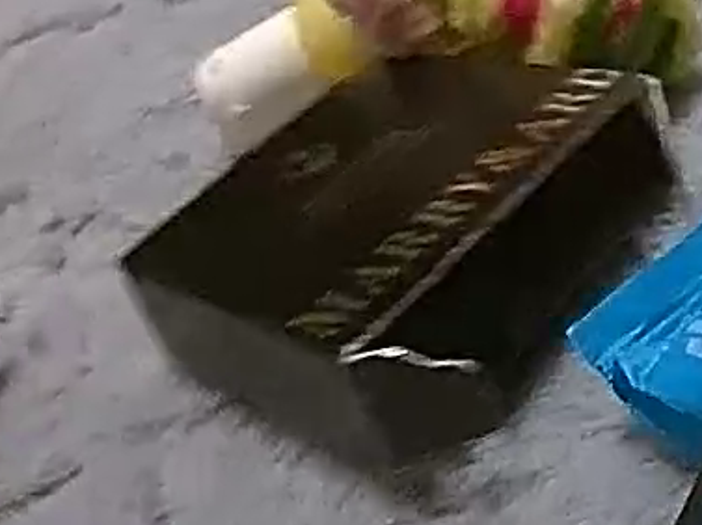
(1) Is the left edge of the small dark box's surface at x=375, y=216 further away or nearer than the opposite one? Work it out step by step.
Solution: Normal (right, down, forward): (-0.41, -0.77, -0.49)
Result: further away
